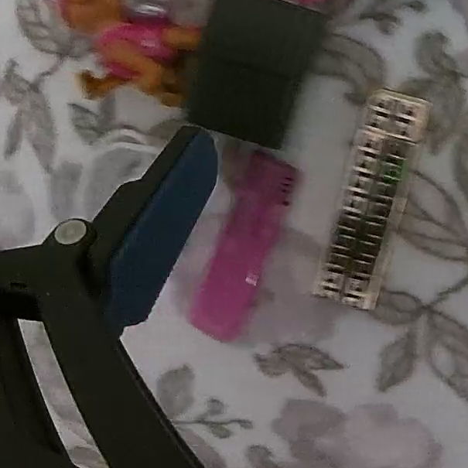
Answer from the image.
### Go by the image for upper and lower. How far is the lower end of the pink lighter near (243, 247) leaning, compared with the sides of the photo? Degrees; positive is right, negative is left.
-21

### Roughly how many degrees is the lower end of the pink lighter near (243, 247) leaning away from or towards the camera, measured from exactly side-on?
20° away from the camera.

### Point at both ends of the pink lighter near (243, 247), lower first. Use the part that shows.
(210, 336) and (279, 158)

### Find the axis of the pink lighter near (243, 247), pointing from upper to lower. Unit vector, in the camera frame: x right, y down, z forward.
x=-0.36, y=0.88, z=0.30

